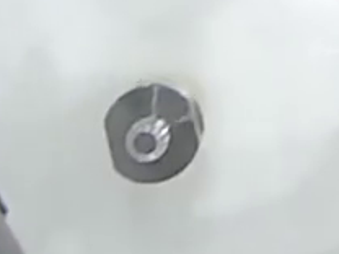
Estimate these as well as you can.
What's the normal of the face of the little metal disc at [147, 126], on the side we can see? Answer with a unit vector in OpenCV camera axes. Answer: [0.04, -0.13, -0.99]
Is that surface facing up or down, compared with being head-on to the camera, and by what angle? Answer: Up by 8 deg
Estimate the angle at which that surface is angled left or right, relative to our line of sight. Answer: Right by 1 deg
